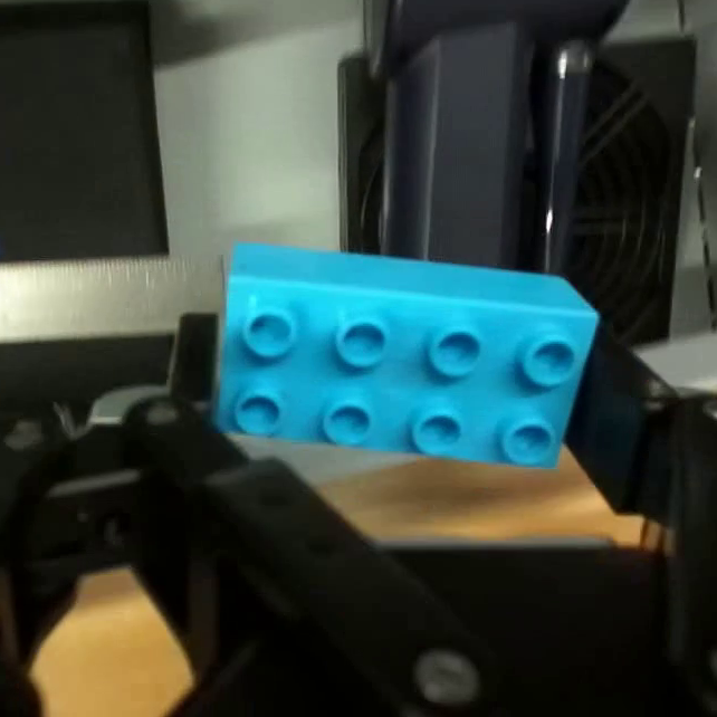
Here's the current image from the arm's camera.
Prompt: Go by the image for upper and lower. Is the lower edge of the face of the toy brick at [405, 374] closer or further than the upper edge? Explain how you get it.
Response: Normal (right, down, forward): [0.13, 0.35, -0.93]
Result: further

